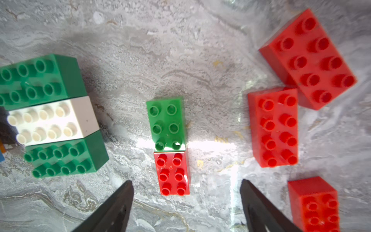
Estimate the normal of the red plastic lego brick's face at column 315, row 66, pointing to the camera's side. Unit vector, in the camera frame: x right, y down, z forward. [-0.12, 0.27, -0.96]
